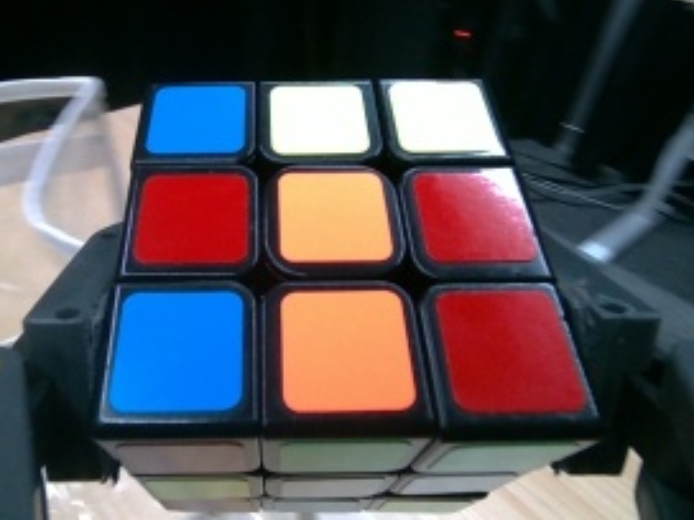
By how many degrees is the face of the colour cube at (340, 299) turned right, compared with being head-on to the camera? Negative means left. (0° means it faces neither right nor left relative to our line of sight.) 7
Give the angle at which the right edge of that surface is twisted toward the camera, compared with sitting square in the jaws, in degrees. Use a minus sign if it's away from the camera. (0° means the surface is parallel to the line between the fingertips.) 0
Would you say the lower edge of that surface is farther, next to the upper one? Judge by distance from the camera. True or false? false
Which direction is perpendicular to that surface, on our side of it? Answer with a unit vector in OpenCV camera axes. (0.12, -0.50, -0.86)
